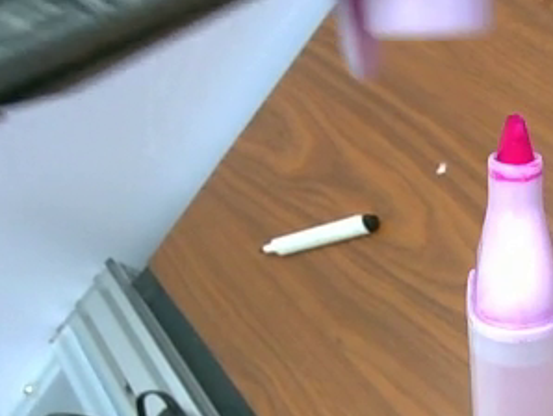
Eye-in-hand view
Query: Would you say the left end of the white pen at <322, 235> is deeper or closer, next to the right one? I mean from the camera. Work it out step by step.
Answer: Ends: left <263, 251>; right <379, 220>
Axis, right to left (right, down, forward): (-0.68, 0.23, 0.70)
Result: deeper
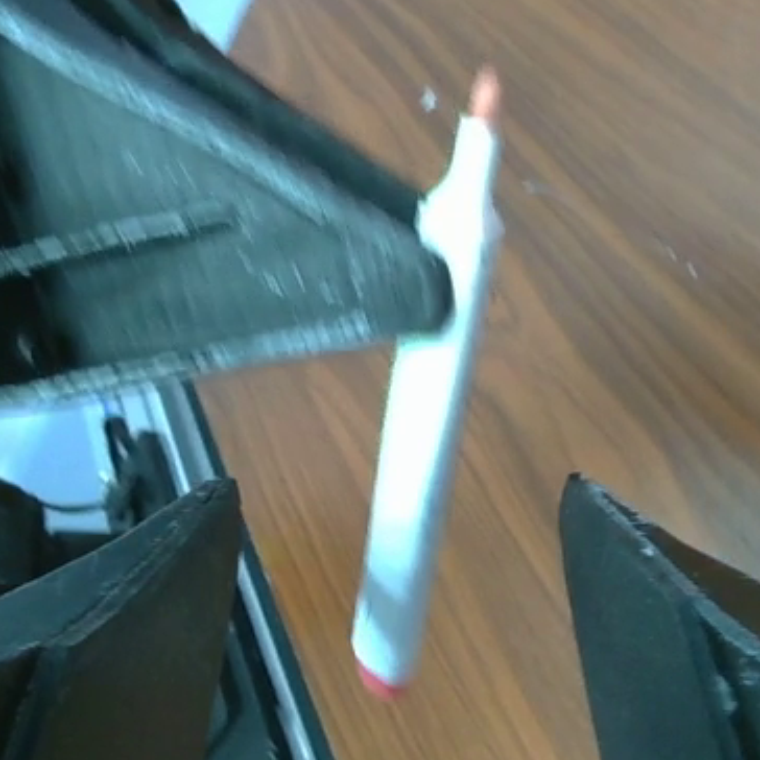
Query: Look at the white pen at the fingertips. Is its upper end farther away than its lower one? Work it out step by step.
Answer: Ends: upper <499, 71>; lower <371, 694>
Axis, lower to upper (right, down, forward): (0.16, -0.91, -0.39)
Result: no
